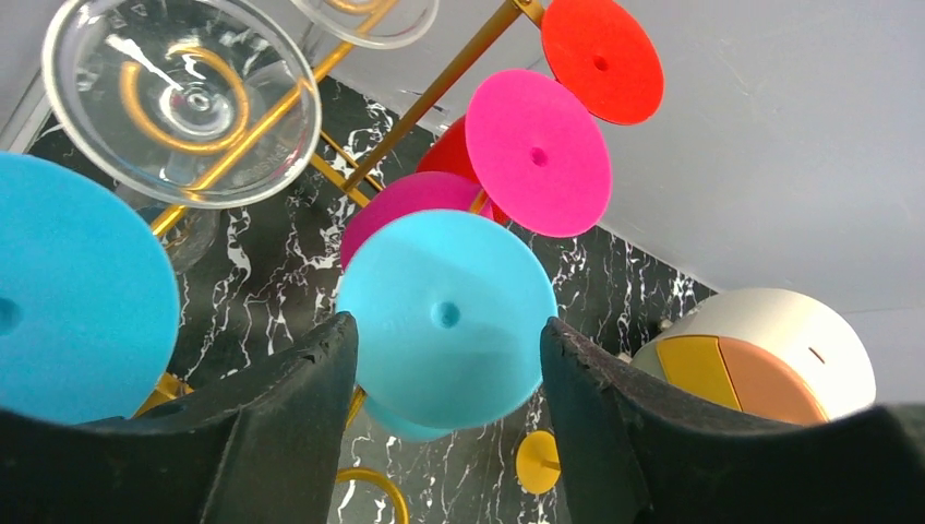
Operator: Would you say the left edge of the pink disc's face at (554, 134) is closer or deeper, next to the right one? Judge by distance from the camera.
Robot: Closer.
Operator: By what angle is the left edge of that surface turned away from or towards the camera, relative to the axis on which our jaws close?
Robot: Towards the camera by 24°.
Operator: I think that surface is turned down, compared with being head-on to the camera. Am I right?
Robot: No.
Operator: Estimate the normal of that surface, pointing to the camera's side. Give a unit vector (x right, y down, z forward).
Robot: (0.42, -0.22, -0.88)
